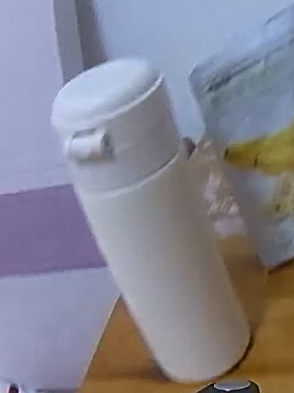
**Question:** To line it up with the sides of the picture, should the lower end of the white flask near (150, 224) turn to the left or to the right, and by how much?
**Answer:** turn it left by 20 degrees

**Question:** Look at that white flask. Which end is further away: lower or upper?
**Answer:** lower

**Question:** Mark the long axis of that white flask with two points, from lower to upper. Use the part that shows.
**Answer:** (215, 377) and (100, 65)

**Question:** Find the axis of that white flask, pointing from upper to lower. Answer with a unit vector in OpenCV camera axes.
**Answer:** [0.31, 0.83, 0.47]

